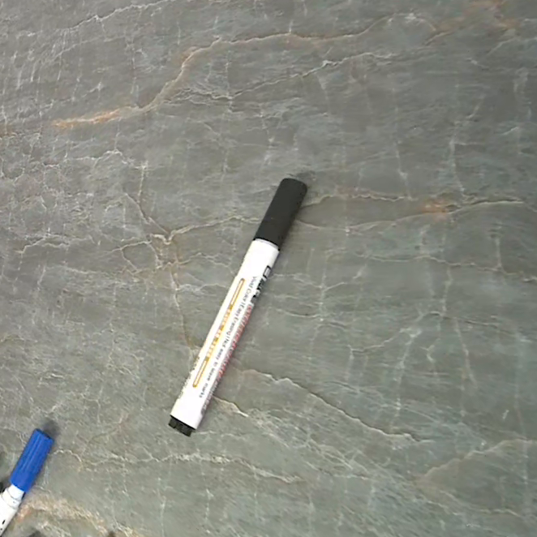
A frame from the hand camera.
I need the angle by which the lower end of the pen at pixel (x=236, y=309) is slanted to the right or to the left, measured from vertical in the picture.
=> left by 25 degrees
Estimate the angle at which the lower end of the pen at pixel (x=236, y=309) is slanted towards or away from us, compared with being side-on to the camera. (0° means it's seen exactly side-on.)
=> towards by 9 degrees
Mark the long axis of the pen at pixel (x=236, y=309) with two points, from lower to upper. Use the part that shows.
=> (x=179, y=431) and (x=296, y=179)
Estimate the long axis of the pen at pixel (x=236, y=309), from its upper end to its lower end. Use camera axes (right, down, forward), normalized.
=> (-0.39, 0.89, -0.22)
